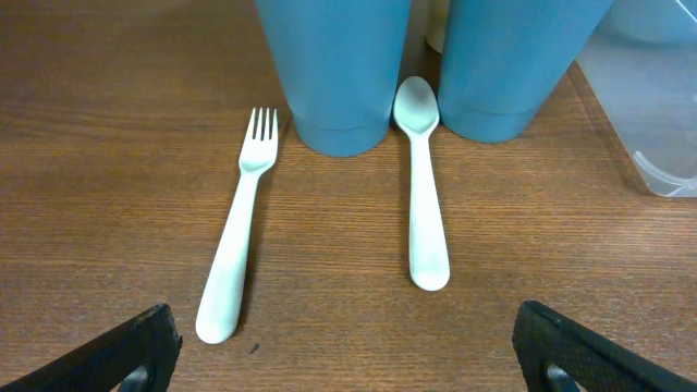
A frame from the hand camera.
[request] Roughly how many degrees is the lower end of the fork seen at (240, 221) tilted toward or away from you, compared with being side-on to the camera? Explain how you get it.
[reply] Ends: lower (210, 343); upper (267, 108)
Axis, upper to lower (right, down, forward): [-0.04, 0.83, -0.56]
Result: 31 deg toward me.
